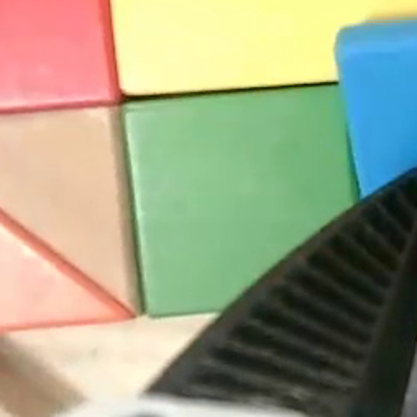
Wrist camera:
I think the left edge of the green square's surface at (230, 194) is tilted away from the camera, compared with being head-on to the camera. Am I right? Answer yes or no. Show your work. Normal (right, down, forward): [-0.29, 0.25, -0.92]
Result: yes
